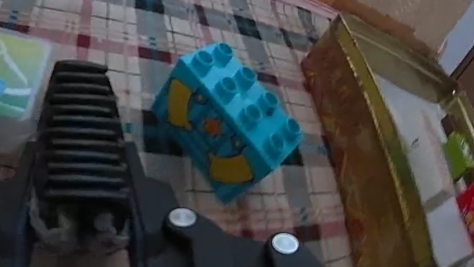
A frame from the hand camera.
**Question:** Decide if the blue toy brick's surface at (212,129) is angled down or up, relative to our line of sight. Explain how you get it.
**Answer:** Normal (right, down, forward): x=-0.53, y=0.41, z=-0.75
Result: down

